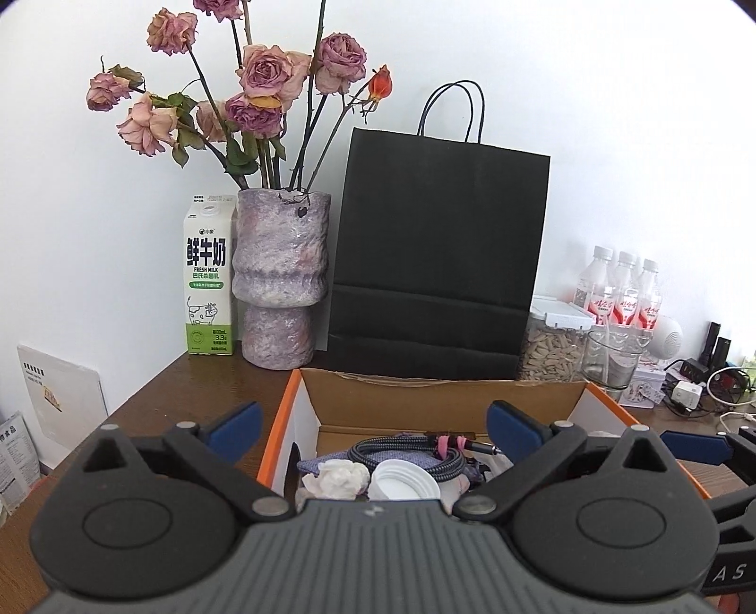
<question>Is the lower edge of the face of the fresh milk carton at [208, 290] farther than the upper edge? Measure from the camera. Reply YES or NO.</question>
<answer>YES</answer>
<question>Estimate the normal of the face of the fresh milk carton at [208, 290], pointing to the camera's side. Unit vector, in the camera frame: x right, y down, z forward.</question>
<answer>x=0.22, y=0.26, z=-0.94</answer>
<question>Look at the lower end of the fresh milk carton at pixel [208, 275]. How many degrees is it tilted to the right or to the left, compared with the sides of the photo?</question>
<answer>2° to the right.</answer>
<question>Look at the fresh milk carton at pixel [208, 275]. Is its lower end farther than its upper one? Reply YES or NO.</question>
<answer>YES</answer>
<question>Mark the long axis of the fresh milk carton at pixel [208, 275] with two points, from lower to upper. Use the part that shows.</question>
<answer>[214, 355] and [208, 195]</answer>
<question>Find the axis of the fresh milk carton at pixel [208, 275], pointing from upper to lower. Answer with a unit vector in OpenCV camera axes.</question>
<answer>x=-0.06, y=0.97, z=0.25</answer>
